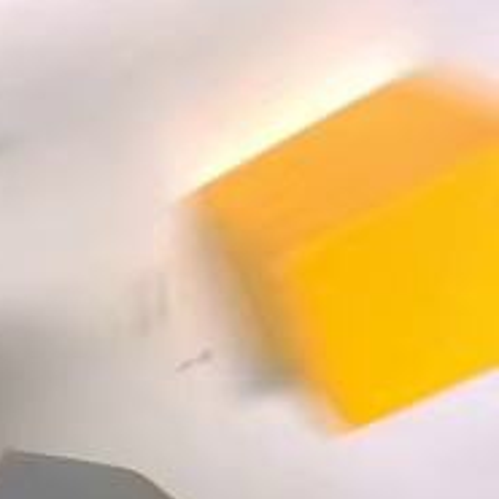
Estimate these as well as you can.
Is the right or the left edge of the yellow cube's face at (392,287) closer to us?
the left edge
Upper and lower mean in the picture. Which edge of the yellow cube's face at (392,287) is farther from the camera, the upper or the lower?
the lower edge
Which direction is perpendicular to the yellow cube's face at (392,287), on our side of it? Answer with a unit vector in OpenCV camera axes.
[0.35, 0.28, -0.89]
